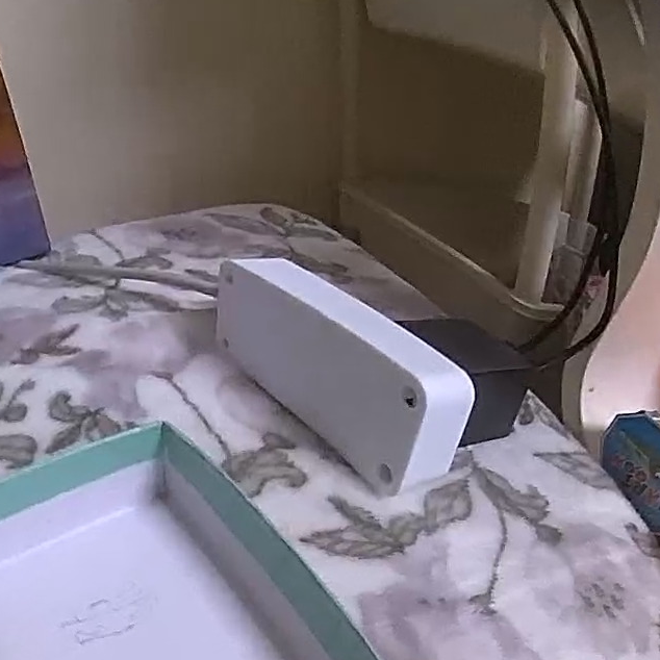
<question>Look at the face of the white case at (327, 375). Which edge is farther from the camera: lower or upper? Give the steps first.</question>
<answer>Normal (right, down, forward): (-0.72, 0.10, -0.69)
Result: lower</answer>
